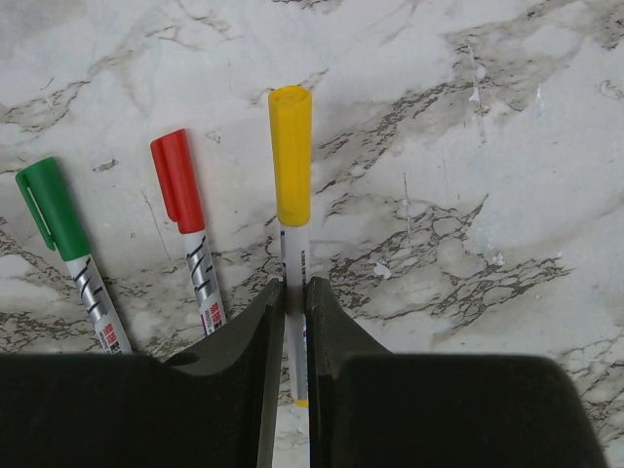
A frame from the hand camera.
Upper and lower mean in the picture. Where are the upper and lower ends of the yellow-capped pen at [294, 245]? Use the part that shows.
[291, 86] and [297, 406]
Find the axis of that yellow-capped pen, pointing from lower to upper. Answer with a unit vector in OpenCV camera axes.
(0.01, -0.80, -0.60)
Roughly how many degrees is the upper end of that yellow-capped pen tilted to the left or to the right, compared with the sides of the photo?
To the left by 1°.
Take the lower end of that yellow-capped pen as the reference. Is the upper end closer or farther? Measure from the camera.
Closer.
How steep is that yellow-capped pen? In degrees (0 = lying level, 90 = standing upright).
26°.
